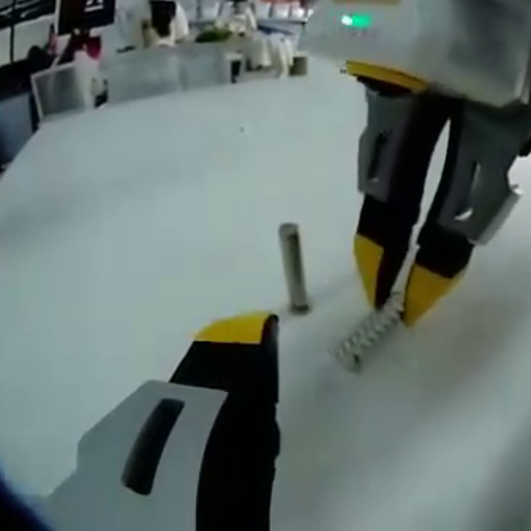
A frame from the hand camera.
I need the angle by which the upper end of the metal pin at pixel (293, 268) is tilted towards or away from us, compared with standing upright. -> 1° towards.
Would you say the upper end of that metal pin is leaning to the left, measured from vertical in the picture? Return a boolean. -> True
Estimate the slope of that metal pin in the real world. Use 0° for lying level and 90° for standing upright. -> 89°.
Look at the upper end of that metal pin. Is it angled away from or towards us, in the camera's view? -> Towards.
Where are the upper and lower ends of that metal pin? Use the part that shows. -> (287, 223) and (301, 313)
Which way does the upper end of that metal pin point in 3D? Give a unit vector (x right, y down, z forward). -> [-0.14, -0.77, -0.62]
